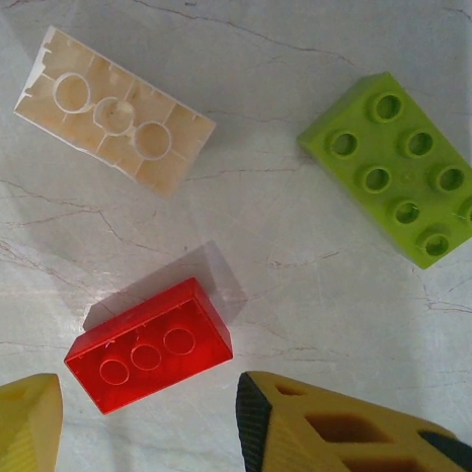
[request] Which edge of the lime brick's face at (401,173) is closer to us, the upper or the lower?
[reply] the upper edge
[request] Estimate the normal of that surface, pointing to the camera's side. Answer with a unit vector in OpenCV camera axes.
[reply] [0.07, 0.27, -0.96]
